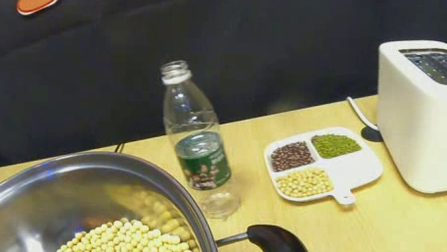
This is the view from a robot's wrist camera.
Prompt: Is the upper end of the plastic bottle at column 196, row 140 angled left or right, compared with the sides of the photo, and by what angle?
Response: Left by 18 degrees

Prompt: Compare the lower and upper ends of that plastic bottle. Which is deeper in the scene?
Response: The lower end

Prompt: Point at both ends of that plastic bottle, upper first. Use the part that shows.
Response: column 172, row 61 and column 223, row 217

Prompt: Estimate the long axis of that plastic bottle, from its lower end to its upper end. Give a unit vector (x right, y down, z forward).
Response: [-0.22, -0.92, -0.32]

